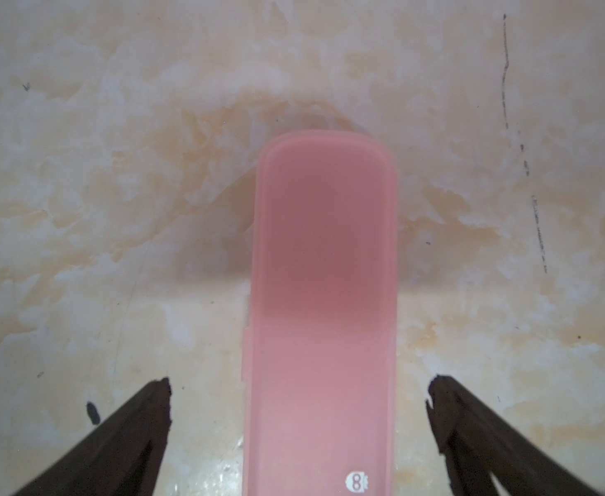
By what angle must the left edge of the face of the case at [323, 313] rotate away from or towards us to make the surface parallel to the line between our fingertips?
turn it away from us by 2°
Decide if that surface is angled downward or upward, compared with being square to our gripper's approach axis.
upward
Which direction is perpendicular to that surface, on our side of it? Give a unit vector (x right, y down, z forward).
x=0.05, y=-0.02, z=-1.00
